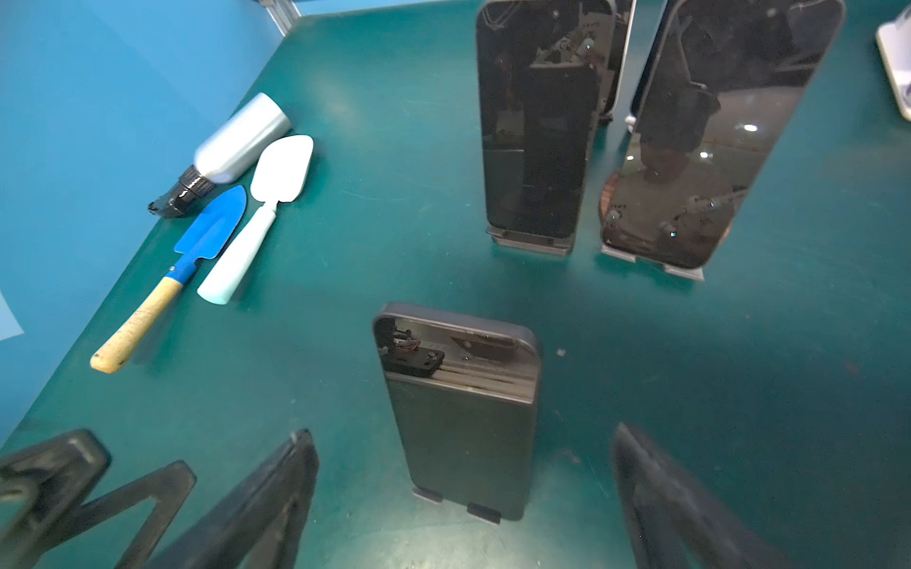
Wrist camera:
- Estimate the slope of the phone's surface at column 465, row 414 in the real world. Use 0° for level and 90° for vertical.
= 59 deg
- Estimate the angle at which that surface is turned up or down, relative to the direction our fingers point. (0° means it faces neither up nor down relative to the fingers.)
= 6 deg down
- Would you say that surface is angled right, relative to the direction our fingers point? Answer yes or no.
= no
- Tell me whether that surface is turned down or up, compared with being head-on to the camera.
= down
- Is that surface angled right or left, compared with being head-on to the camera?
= left
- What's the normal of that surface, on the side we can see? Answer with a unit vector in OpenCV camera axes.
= (-0.27, 0.57, -0.77)
